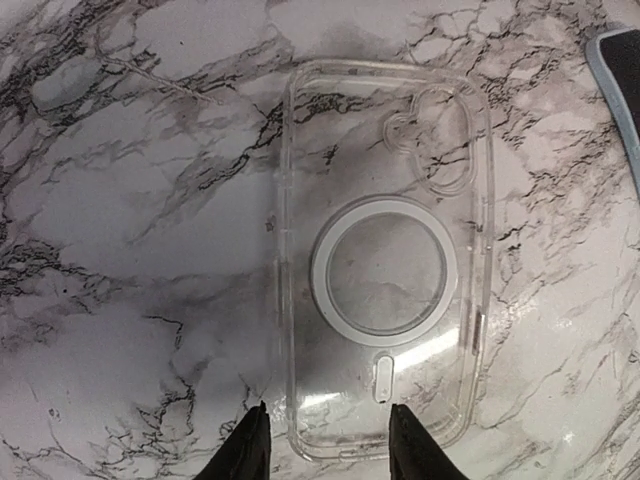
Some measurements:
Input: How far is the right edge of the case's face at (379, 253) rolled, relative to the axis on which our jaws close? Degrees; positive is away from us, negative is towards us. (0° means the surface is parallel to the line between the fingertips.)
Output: 6
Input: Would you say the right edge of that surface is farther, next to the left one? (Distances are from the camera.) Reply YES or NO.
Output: YES
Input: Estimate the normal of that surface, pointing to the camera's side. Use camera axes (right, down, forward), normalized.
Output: [0.07, 0.05, -1.00]
